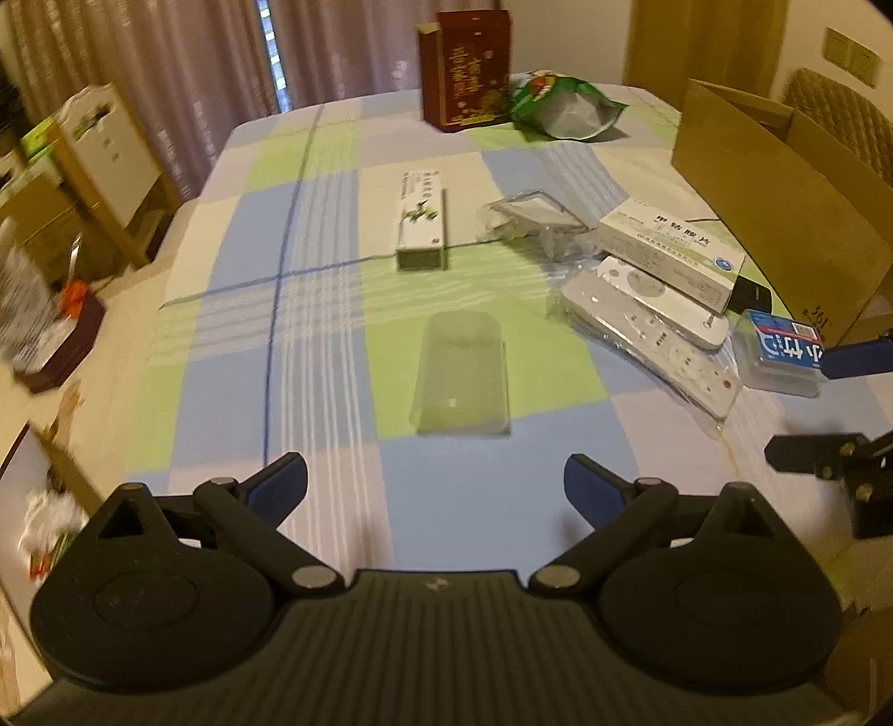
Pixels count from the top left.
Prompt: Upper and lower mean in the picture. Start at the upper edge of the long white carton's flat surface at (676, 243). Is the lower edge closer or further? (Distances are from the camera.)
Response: Closer

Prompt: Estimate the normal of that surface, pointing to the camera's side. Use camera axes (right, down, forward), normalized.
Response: x=-0.04, y=-0.64, z=-0.77

